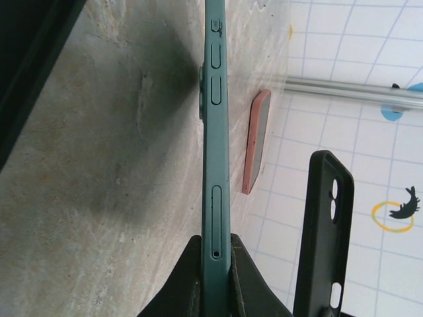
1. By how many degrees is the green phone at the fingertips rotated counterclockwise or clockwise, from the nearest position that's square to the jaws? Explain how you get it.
Ends: upper (214, 0); lower (216, 316)
Axis, lower to upper (right, down, forward): [0.00, -0.96, 0.28]
Fingers: [0.00, -0.46, 0.89]
Result: 0°
